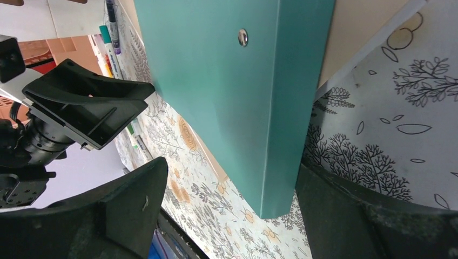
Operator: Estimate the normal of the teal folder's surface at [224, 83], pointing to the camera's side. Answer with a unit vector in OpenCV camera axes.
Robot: (-0.86, 0.31, -0.41)
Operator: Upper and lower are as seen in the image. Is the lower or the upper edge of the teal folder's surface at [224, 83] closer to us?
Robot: Upper
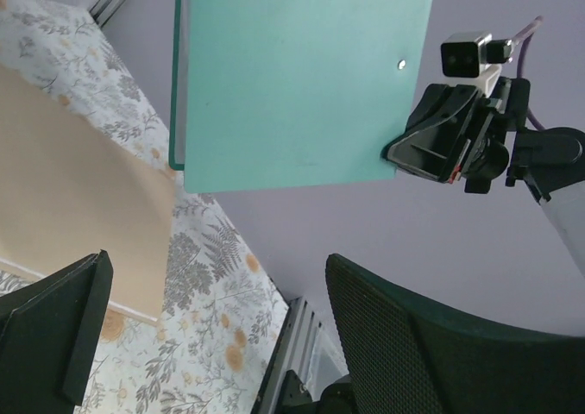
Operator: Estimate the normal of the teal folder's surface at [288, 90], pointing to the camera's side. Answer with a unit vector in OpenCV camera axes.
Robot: (0.62, 0.32, -0.72)
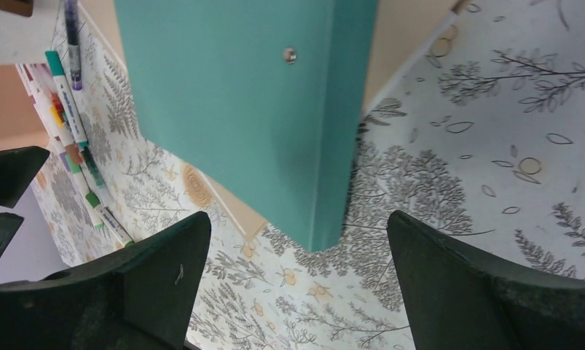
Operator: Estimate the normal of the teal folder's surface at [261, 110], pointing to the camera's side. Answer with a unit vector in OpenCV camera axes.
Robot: (-0.74, 0.30, -0.61)
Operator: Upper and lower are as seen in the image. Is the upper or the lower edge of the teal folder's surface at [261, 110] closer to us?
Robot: Upper
